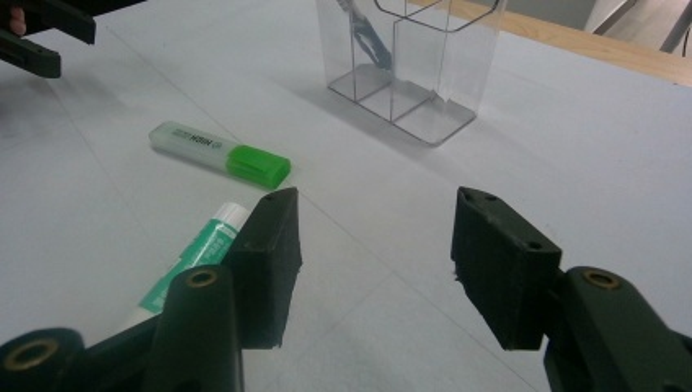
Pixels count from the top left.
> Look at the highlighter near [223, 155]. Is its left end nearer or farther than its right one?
farther
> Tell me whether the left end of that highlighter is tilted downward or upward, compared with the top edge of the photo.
up
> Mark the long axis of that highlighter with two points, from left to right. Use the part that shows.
[150, 130] and [287, 177]
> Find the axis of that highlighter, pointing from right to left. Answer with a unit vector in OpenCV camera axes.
x=-0.89, y=-0.31, z=0.34
